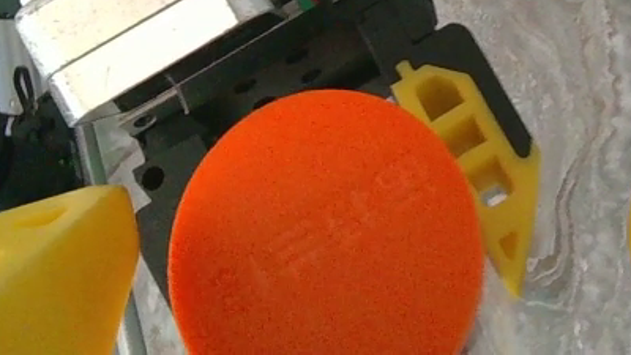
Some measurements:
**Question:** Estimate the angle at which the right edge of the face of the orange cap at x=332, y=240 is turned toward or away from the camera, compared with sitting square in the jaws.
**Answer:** 5° toward the camera

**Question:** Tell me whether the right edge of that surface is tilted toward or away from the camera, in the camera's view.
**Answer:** toward the camera

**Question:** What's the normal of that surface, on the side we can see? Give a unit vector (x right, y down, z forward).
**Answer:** [-0.19, -0.08, -0.98]

